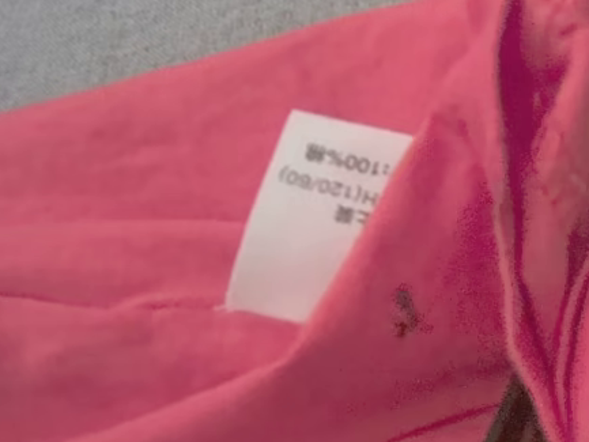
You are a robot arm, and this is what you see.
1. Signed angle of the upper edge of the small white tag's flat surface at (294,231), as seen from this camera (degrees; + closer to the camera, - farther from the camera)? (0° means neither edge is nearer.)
-12
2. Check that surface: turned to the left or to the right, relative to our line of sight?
To the left
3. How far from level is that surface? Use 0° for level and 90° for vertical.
15°
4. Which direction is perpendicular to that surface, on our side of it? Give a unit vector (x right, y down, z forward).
(-0.48, -0.20, -0.85)
